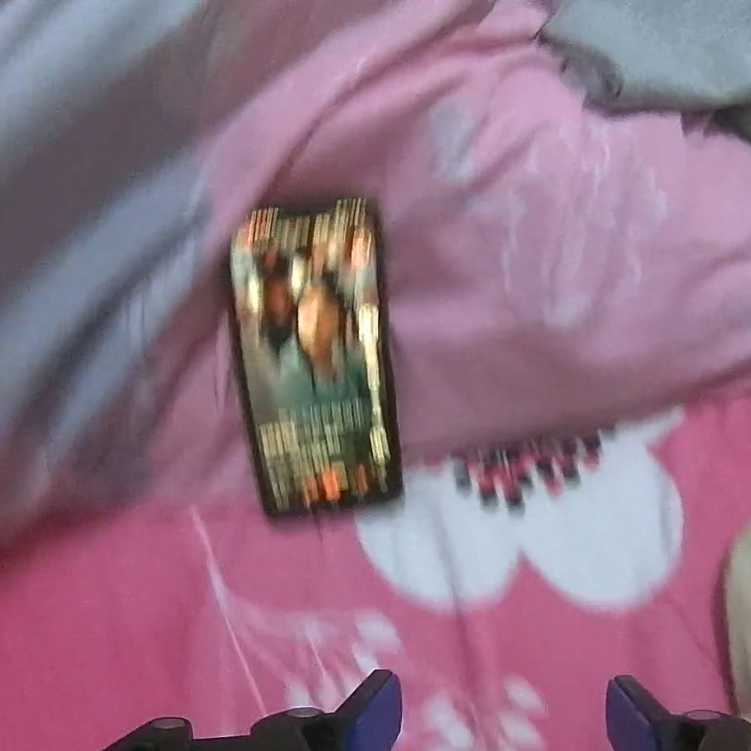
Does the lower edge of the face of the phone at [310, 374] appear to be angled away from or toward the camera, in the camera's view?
away from the camera

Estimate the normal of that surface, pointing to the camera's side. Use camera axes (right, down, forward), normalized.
x=0.10, y=0.28, z=-0.95

